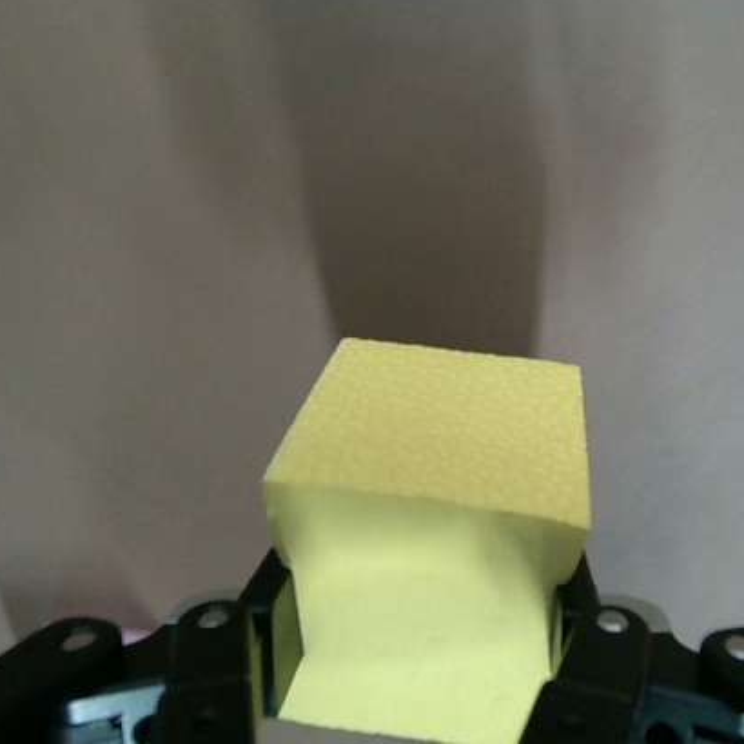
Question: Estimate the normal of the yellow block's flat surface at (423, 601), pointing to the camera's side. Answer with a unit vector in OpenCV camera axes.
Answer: (-0.22, 0.46, -0.86)

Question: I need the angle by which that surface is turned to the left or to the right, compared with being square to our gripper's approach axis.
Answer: 6° left.

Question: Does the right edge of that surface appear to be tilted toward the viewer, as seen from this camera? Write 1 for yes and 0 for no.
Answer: 1

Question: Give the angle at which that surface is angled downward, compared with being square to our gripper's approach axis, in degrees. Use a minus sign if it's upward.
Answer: 18

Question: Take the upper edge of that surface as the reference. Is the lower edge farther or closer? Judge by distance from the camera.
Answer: Farther.

